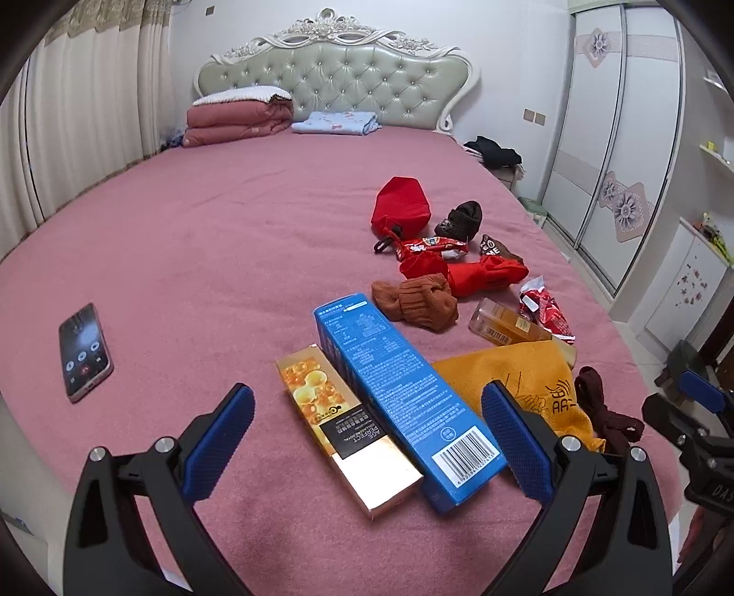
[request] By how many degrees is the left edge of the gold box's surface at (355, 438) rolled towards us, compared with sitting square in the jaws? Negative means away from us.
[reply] -1
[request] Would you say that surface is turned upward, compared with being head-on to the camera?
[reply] yes
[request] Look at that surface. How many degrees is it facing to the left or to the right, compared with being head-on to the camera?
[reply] left by 3 degrees
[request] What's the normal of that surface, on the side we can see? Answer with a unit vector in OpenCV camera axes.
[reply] (-0.01, -0.80, -0.60)
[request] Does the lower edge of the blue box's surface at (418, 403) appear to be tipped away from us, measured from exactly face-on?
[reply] no
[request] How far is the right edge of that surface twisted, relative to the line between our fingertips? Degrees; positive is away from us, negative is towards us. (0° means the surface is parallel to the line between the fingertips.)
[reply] -2
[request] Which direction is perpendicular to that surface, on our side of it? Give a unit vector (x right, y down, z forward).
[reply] (-0.02, -0.77, -0.64)
